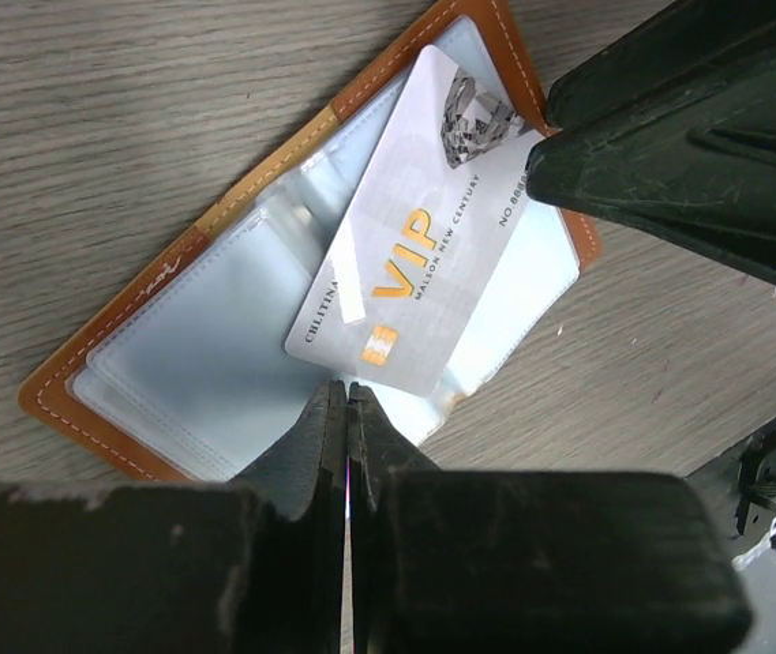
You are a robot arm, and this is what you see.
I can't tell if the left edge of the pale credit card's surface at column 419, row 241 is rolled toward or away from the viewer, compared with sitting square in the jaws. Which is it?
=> toward
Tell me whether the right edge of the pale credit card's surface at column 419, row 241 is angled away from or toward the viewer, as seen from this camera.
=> away
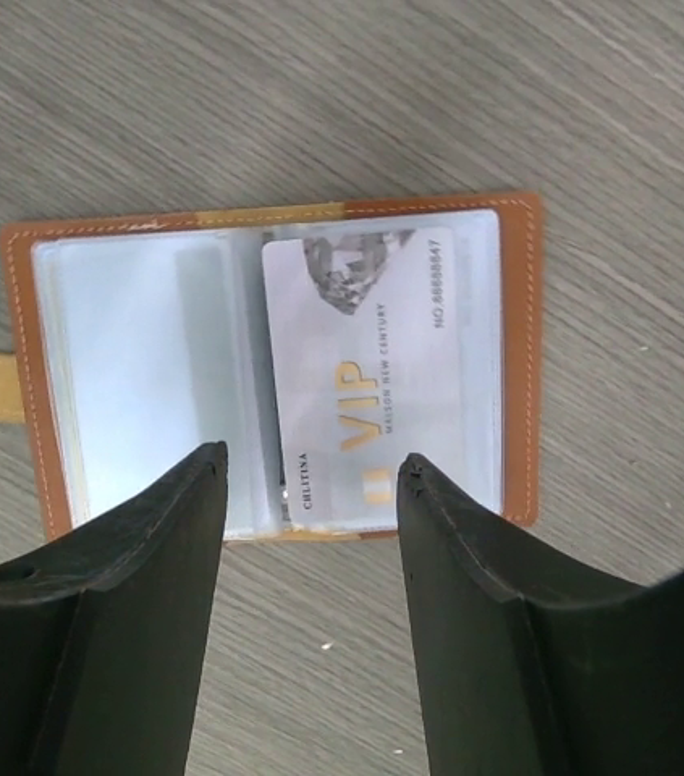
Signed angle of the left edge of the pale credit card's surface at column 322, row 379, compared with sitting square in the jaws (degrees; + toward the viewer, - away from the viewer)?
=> -1
